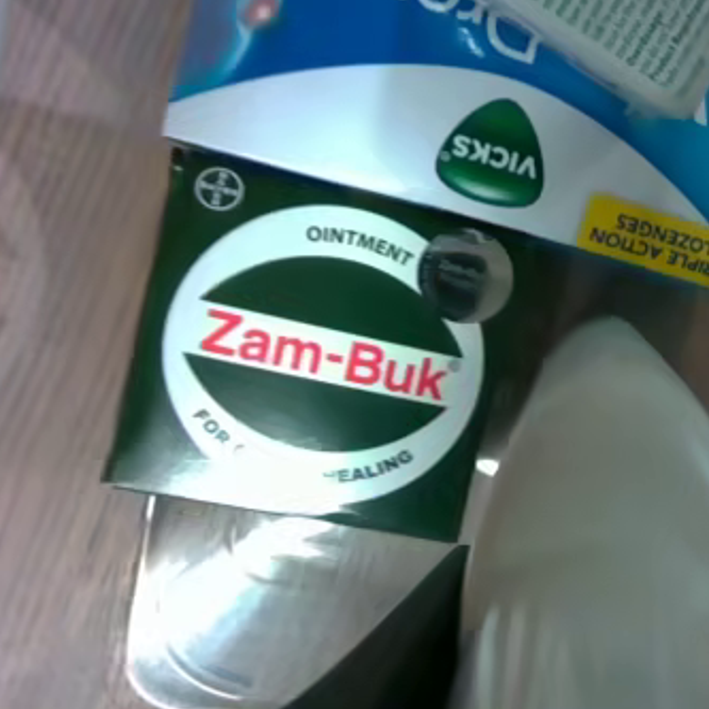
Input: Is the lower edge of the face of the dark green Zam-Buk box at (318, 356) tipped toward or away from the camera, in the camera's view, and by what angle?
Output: away from the camera by 8 degrees
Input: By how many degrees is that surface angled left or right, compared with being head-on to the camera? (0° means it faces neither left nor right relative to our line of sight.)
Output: left by 10 degrees
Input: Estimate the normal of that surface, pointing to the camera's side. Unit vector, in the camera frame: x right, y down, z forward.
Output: [-0.13, 0.14, -0.98]
